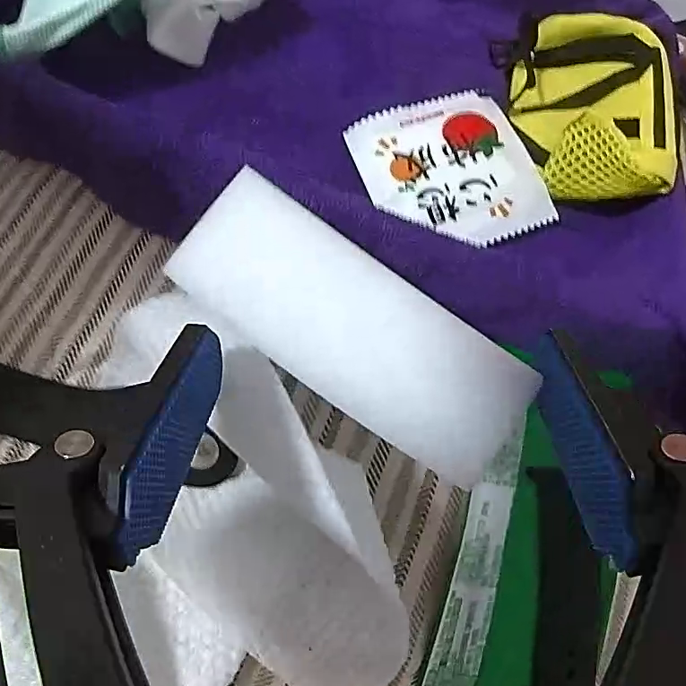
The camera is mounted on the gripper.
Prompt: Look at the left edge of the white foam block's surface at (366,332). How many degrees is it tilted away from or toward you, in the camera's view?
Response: 7 degrees away

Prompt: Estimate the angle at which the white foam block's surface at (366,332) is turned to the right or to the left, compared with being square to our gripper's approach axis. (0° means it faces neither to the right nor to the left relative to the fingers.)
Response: 6 degrees left

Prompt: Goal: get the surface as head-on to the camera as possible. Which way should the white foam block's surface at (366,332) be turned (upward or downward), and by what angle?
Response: turn it 1 degree up

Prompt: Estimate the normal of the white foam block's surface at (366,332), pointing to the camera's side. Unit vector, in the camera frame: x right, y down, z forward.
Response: (-0.16, 0.03, -0.99)

